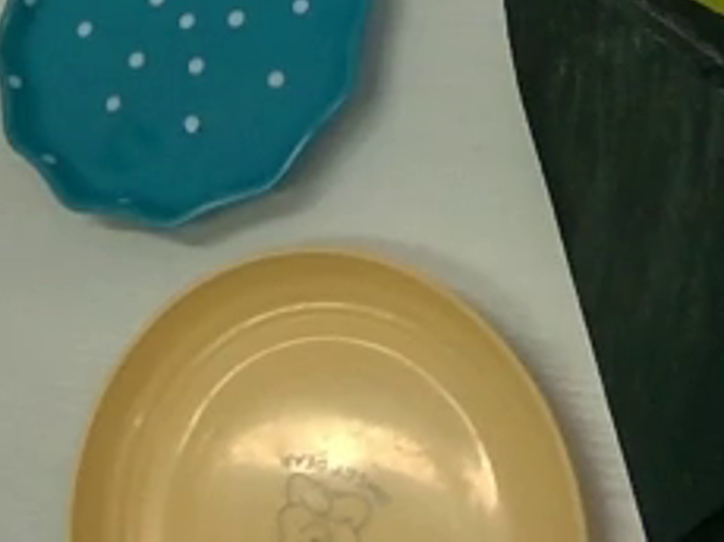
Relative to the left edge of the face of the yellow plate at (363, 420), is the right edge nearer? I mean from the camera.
Yes.
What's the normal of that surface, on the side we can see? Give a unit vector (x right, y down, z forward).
x=-0.29, y=-0.16, z=-0.94
